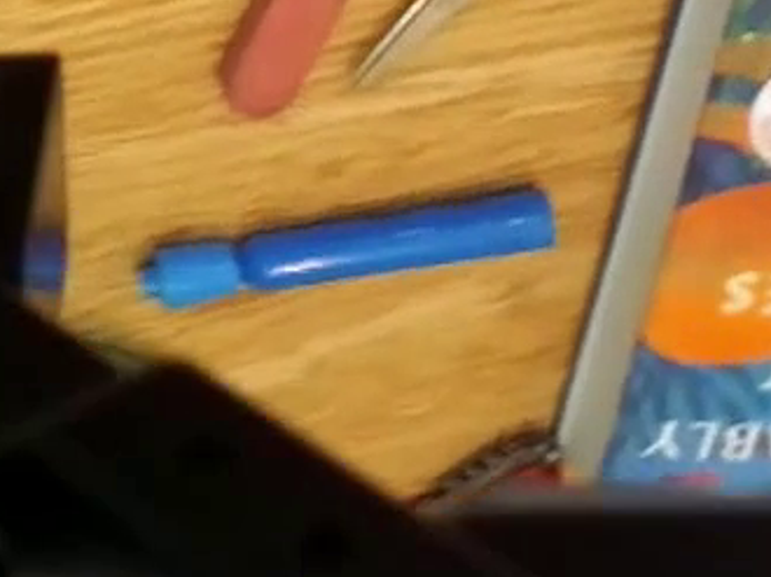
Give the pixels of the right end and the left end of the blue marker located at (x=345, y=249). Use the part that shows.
(x=552, y=215) and (x=141, y=282)
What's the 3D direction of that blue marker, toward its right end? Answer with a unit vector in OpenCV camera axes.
[0.97, -0.17, 0.16]
